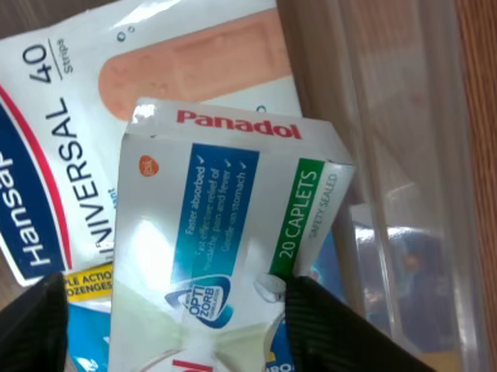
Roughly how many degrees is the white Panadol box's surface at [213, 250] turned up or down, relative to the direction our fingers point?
Up by 2 deg.

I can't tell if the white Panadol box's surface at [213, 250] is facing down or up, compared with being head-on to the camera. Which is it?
Down.

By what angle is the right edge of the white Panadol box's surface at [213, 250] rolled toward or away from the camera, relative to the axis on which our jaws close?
Toward the camera by 4 deg.

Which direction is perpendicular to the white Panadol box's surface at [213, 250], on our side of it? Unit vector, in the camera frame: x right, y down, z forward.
[0.06, 0.48, -0.88]

